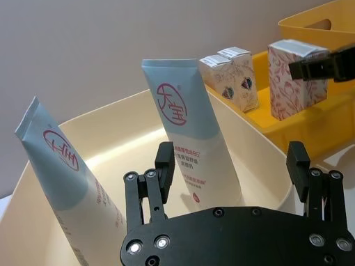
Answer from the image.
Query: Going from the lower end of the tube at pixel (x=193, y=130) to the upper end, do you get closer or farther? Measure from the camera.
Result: closer
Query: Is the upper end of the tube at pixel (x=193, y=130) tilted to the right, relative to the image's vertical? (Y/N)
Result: N
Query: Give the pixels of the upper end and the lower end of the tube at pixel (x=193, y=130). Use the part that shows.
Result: (x=163, y=52) and (x=224, y=210)
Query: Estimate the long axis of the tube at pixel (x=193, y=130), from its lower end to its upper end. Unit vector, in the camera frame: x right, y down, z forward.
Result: (-0.36, -0.87, -0.33)
